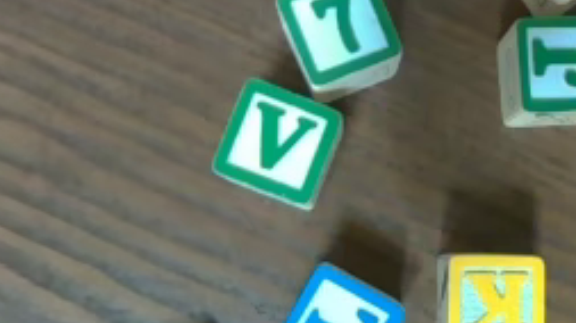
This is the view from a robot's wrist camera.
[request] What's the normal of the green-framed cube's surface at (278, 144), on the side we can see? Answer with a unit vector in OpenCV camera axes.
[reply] [-0.08, -0.11, -0.99]
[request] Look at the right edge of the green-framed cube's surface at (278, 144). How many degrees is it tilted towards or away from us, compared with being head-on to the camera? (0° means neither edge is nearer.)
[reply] 5 deg towards
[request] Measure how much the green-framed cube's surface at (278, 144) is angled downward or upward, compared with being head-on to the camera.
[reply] 8 deg up
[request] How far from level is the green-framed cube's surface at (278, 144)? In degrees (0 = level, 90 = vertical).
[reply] 0 deg
